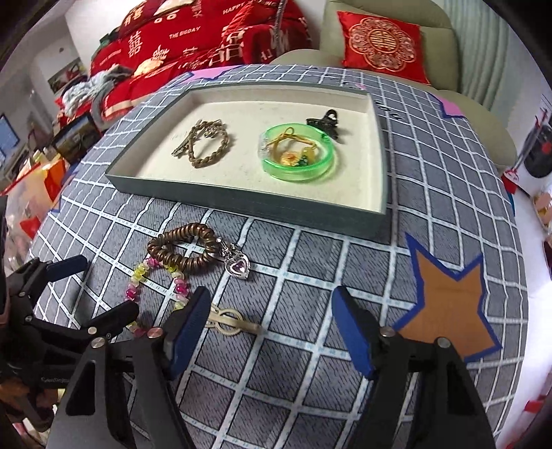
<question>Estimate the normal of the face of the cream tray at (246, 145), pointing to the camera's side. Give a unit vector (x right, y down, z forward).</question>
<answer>[-0.08, -0.52, -0.85]</answer>
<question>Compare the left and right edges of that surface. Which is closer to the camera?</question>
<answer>right</answer>
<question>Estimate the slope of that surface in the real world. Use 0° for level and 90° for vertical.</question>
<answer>0 deg</answer>
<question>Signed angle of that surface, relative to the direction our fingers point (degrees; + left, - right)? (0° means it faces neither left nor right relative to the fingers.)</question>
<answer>8</answer>
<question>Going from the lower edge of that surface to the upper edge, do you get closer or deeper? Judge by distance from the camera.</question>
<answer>deeper</answer>
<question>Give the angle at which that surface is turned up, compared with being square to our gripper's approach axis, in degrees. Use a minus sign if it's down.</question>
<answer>43</answer>
